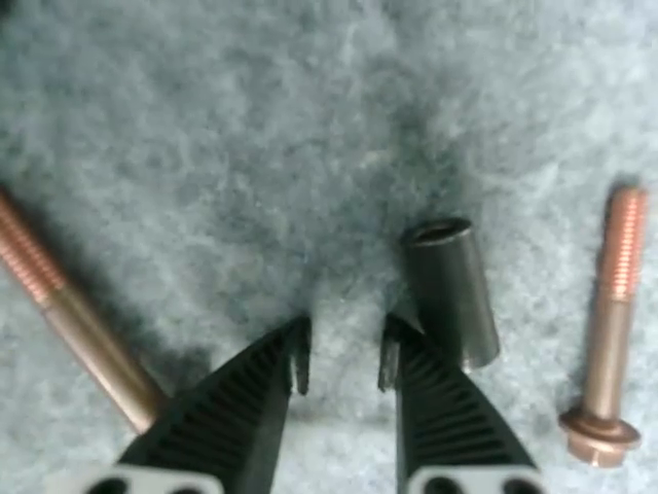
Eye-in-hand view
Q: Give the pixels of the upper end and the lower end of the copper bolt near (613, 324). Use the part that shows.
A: (632, 187) and (592, 464)
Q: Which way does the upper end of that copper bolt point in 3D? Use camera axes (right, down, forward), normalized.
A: [0.05, -0.99, -0.15]
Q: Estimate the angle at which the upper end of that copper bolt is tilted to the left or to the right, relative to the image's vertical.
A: Right by 8°.
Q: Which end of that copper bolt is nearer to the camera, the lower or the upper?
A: Upper.
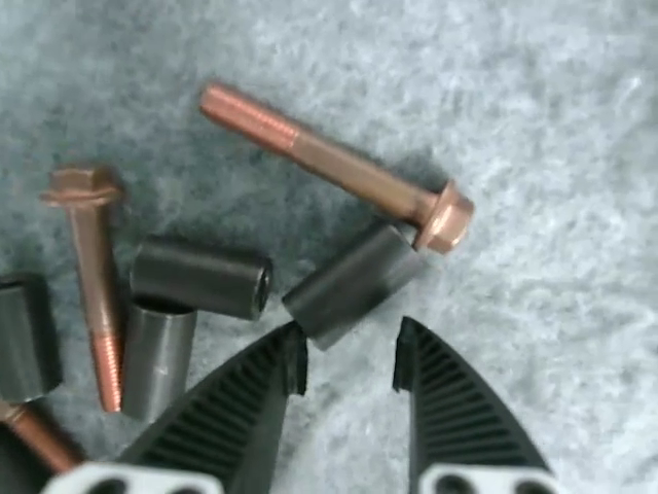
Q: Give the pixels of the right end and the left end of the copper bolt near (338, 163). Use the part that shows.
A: (466, 231) and (202, 91)
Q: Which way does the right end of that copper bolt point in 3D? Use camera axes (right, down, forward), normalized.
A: [0.87, 0.48, -0.10]
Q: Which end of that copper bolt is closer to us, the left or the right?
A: Right.
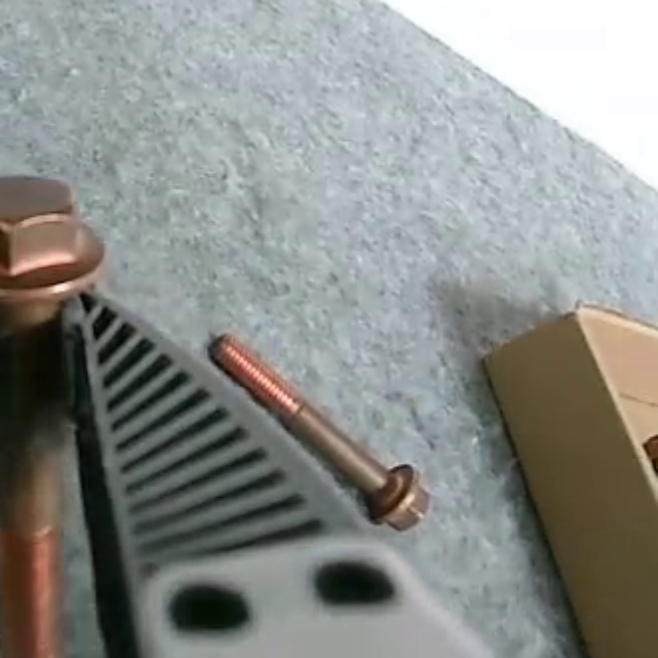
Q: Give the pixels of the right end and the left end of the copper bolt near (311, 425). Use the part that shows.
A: (421, 520) and (213, 341)
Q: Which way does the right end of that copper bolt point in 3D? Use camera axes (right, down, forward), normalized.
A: [0.73, 0.64, 0.25]
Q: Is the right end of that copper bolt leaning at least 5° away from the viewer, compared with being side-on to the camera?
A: Yep.
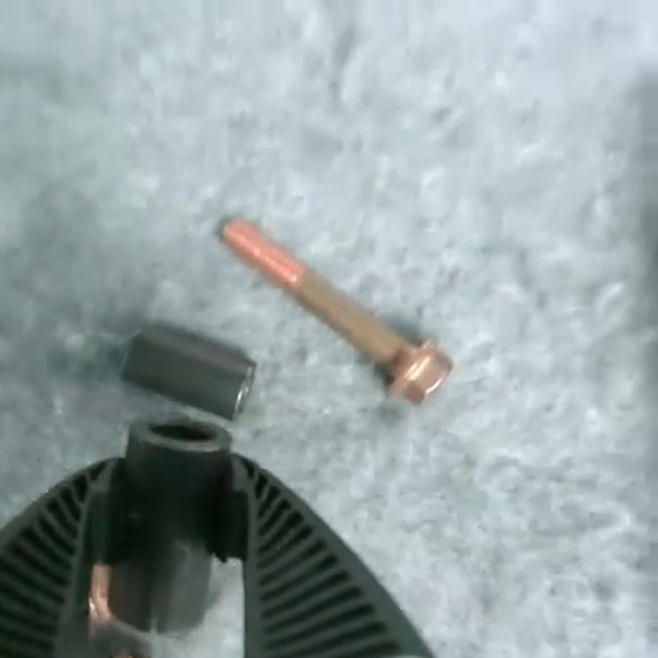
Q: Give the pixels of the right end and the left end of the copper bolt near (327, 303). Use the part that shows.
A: (439, 387) and (221, 221)
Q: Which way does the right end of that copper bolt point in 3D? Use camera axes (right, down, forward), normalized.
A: [0.77, 0.61, -0.16]
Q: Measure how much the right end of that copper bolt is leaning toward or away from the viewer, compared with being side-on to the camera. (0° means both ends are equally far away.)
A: Toward by 11°.
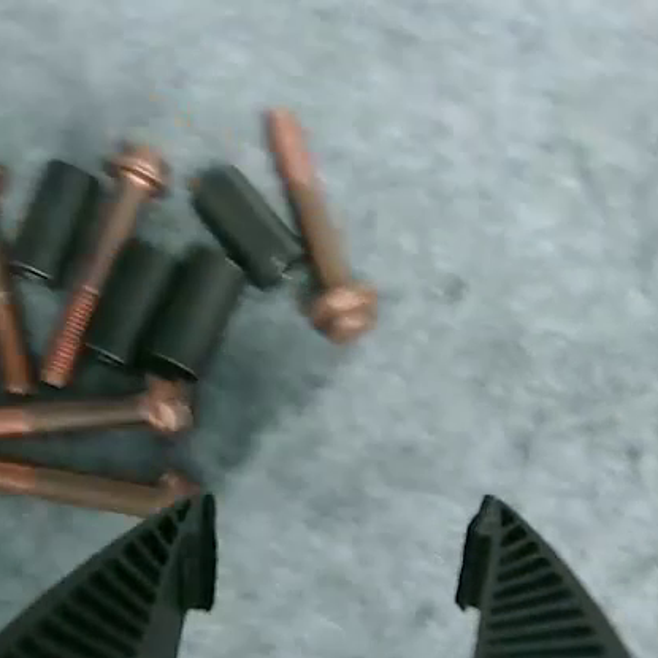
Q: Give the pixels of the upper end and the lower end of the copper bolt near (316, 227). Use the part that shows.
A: (276, 107) and (355, 339)
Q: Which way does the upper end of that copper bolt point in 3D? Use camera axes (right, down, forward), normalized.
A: [-0.29, -0.88, 0.38]
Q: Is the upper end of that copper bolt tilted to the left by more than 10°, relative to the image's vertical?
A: Yep.
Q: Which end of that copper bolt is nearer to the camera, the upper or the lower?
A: Lower.
